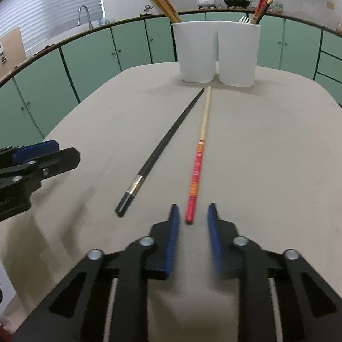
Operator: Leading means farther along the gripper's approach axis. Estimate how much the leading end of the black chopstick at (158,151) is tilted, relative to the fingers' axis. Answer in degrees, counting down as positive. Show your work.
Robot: Ends: upper (204,88); lower (117,216)
Axis, lower to upper (right, down, forward): (0.41, -0.74, 0.54)
Fingers: (0.12, -0.27, 0.95)
Result: -36
